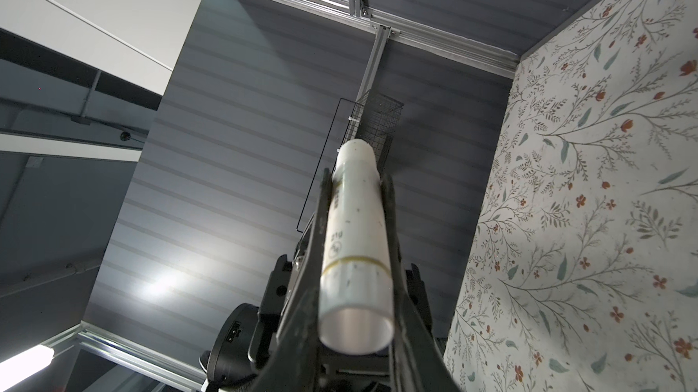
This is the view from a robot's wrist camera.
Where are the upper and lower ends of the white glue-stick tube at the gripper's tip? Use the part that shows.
x=357, y=139 and x=355, y=354
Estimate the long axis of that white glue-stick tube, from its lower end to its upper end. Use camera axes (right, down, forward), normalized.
x=0.03, y=-0.68, z=0.73
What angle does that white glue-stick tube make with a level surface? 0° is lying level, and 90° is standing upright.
12 degrees
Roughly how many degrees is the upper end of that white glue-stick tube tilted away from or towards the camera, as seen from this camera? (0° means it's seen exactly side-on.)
45 degrees away
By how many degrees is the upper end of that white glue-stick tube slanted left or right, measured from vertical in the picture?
0 degrees
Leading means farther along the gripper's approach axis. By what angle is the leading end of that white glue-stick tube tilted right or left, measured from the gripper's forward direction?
1 degree right
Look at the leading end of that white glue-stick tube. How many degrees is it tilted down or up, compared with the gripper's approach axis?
7 degrees up
